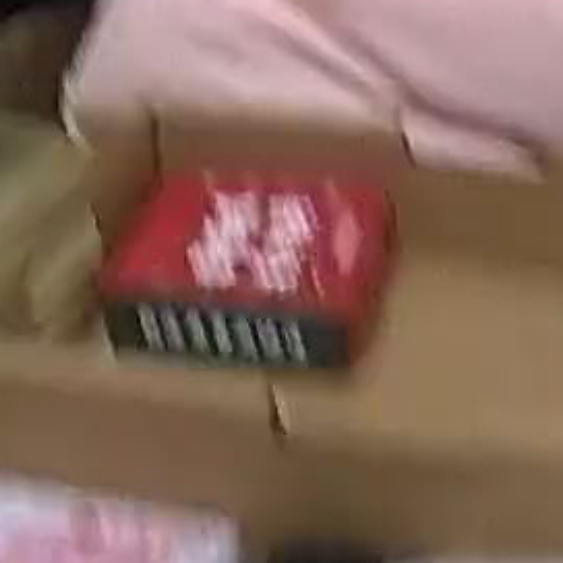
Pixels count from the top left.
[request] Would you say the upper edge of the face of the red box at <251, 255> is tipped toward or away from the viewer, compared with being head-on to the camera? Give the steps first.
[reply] Normal (right, down, forward): x=-0.05, y=-0.83, z=-0.56
Result: away from the viewer
